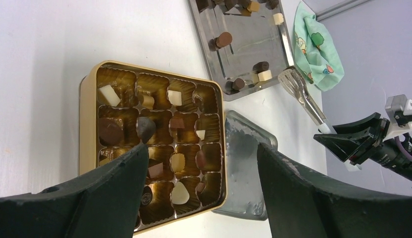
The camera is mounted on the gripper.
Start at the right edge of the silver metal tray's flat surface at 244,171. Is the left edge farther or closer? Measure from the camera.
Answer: Closer.
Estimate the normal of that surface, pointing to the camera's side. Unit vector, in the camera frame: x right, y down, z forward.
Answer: (0.66, -0.10, -0.74)
